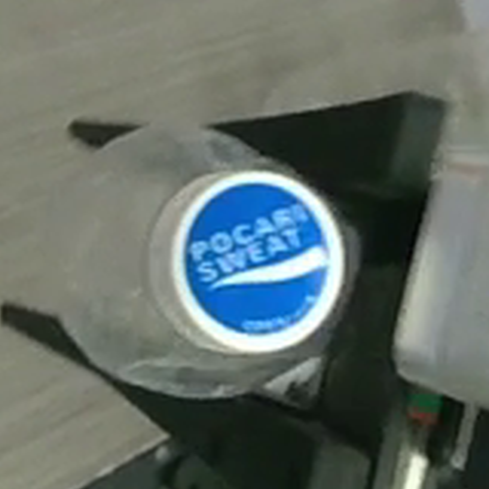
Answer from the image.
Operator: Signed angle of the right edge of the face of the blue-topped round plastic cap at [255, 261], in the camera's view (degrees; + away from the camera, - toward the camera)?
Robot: 6
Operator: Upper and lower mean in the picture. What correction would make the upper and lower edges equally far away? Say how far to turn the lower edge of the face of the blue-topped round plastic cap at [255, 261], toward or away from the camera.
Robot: 0°.
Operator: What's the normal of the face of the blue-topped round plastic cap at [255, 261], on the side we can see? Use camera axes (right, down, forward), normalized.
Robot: [0.10, -0.02, -0.99]
